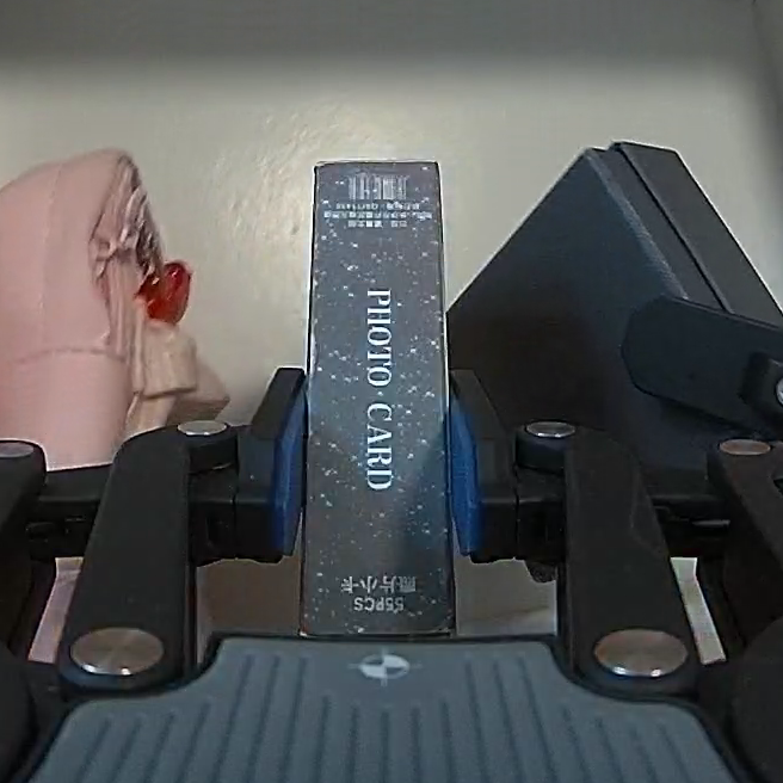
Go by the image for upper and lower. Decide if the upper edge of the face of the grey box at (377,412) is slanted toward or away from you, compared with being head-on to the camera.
away
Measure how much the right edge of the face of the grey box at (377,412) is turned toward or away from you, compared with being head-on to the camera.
0 degrees
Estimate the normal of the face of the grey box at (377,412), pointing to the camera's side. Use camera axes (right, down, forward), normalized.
(0.02, -0.29, -0.96)
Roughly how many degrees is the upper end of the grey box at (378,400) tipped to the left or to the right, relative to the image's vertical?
left by 1 degree
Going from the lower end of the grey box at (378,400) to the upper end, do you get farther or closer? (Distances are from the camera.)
farther
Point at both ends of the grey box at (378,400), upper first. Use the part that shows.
(374,161) and (383,637)
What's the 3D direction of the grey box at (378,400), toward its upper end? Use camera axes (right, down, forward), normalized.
(-0.02, -0.96, 0.29)
